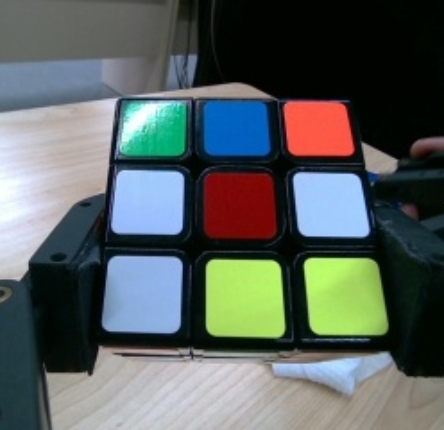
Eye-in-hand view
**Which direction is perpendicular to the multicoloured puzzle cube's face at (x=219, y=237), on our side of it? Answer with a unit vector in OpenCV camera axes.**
[0.05, -0.39, -0.92]

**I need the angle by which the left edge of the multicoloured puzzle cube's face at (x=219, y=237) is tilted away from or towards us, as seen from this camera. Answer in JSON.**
{"direction": "towards", "degrees": 2}

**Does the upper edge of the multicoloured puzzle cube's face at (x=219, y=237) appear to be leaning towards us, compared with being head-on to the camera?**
No.

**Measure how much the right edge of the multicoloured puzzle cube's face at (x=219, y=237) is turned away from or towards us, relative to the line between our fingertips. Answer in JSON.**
{"direction": "towards", "degrees": 2}

